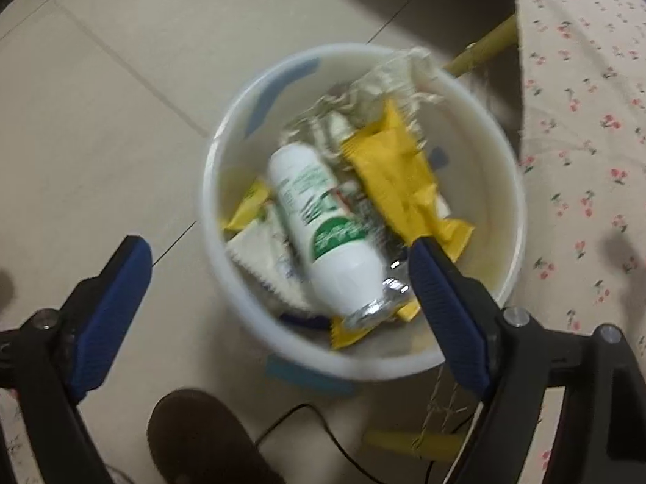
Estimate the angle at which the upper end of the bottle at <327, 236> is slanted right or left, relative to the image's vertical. 26 degrees left
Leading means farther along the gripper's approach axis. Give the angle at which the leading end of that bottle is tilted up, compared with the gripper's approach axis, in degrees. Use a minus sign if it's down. 35
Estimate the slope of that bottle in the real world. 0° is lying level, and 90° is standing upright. 13 degrees
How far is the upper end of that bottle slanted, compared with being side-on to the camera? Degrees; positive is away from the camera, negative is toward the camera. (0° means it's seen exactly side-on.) 22
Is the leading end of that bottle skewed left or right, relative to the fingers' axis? Left
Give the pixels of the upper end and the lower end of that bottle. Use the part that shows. <284, 145> and <370, 326>
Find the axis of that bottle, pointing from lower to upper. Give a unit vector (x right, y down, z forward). (-0.40, -0.85, 0.34)
